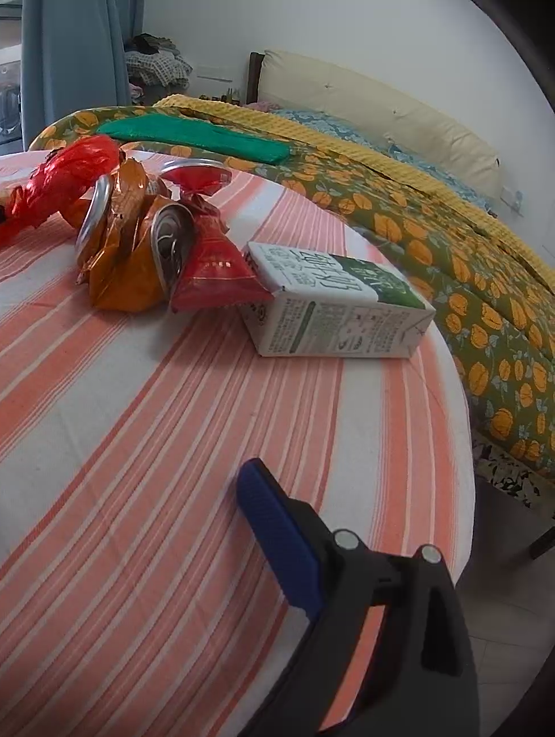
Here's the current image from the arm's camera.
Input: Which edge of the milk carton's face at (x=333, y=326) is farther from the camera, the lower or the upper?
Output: lower
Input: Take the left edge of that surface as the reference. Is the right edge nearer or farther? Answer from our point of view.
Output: farther
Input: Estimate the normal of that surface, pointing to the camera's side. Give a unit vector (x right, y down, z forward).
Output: x=0.35, y=0.70, z=-0.62
